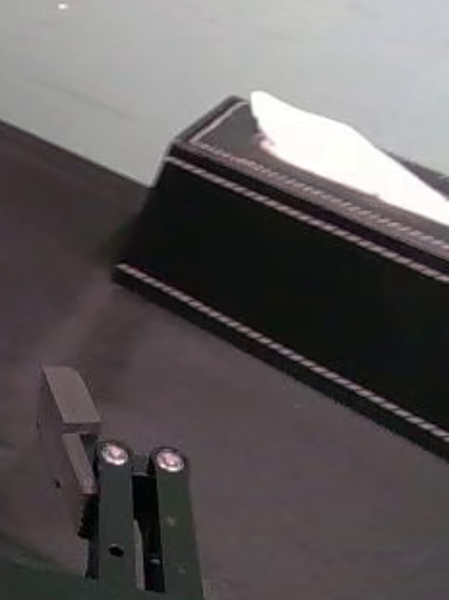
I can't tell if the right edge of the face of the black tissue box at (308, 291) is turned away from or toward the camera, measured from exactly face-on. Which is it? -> toward
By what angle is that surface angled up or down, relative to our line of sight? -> 24° down
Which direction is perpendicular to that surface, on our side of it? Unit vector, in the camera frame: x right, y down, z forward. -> x=-0.26, y=0.41, z=-0.87
